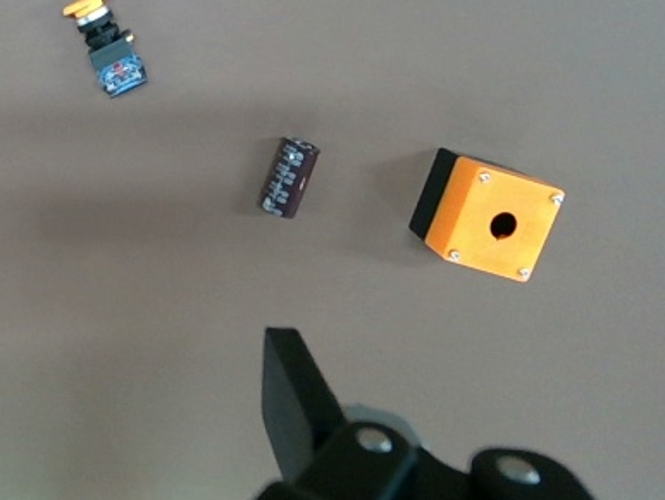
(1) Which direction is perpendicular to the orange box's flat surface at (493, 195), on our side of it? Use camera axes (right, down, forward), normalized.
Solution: [0.29, 0.36, -0.89]
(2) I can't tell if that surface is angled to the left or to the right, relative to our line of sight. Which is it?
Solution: right
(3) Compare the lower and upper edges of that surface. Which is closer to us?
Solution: upper
